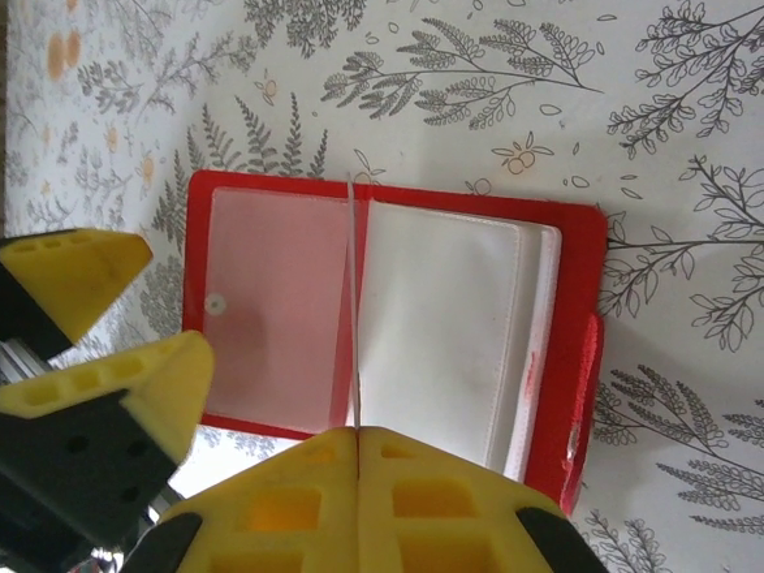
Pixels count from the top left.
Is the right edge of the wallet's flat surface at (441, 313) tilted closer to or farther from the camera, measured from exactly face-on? closer to the camera
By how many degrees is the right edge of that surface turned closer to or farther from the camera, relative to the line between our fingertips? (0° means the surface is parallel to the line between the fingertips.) 40 deg closer to the camera
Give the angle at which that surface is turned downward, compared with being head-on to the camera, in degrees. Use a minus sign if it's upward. 11
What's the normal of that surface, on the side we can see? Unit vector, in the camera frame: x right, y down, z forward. [-0.59, 0.12, -0.80]
